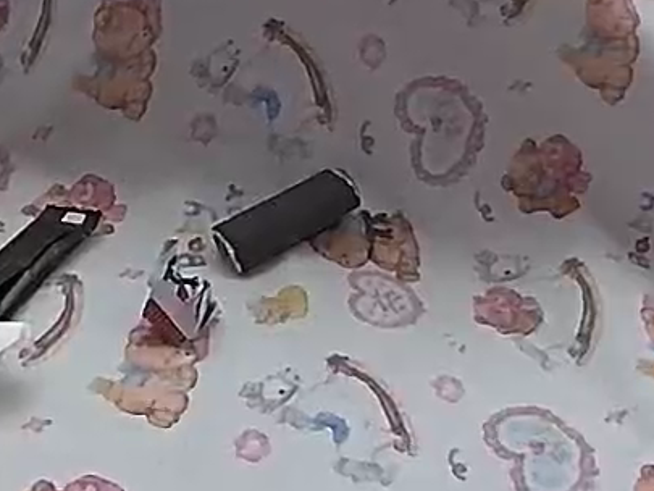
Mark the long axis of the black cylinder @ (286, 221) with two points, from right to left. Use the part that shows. (355, 186) and (217, 255)
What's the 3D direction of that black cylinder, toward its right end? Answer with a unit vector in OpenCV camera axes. (0.80, -0.41, 0.44)
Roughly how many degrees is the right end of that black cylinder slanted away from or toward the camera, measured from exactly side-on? away from the camera by 25°
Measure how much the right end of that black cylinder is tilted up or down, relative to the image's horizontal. up by 27°
